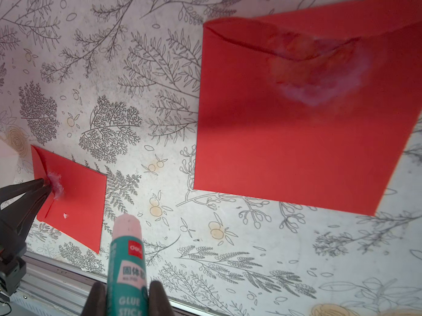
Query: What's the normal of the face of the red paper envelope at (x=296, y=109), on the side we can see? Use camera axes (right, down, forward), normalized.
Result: x=-0.12, y=0.30, z=-0.95
